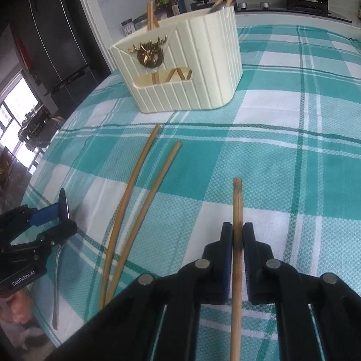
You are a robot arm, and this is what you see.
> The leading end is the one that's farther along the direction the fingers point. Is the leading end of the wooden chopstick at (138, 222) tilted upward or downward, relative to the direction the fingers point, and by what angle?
46 deg upward
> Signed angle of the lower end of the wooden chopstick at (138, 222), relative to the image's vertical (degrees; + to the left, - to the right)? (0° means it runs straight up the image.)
24
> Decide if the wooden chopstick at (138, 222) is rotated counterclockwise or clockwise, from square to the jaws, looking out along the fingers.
clockwise
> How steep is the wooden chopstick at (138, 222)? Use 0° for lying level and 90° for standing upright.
0 deg
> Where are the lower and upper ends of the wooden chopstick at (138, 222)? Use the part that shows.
(107, 305) and (180, 141)
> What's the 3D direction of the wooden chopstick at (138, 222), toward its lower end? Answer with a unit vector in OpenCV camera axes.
[-0.42, 0.84, -0.35]
